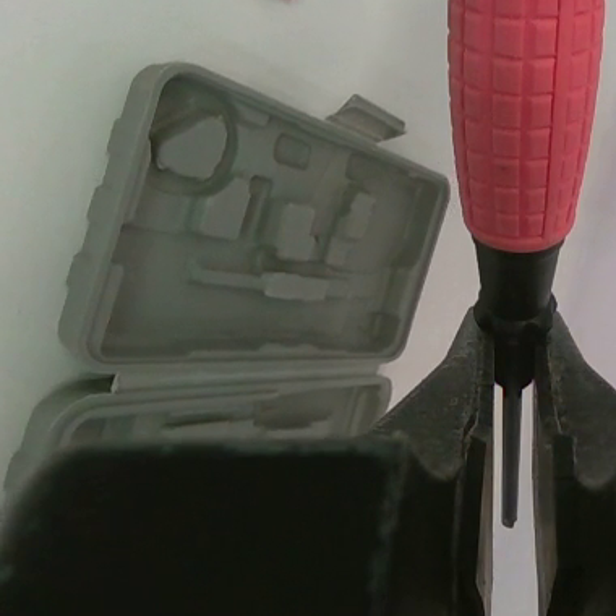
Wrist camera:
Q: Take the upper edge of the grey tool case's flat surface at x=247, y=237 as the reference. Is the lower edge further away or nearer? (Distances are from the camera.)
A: Further away
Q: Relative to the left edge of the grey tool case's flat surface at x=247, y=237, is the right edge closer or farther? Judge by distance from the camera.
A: Farther
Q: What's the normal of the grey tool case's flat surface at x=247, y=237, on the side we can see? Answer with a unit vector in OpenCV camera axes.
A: [0.73, 0.25, -0.63]
